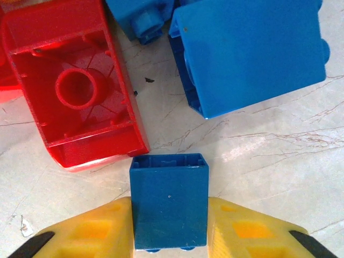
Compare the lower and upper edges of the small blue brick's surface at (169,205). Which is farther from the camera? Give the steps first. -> Normal (right, down, forward): x=0.02, y=0.18, z=-0.98
Result: lower
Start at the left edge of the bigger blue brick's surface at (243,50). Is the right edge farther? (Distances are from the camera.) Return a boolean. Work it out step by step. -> Normal (right, down, forward): x=0.08, y=0.22, z=-0.97
Result: true
